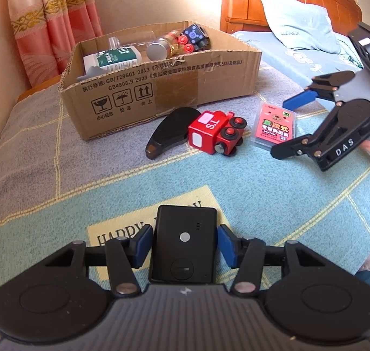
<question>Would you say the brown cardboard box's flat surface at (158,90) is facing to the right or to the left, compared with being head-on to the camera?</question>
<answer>Right.</answer>
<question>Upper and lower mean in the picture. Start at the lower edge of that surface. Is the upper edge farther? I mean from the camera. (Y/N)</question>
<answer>N</answer>
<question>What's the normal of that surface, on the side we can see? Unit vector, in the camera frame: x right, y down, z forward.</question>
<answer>[0.39, 0.75, -0.53]</answer>
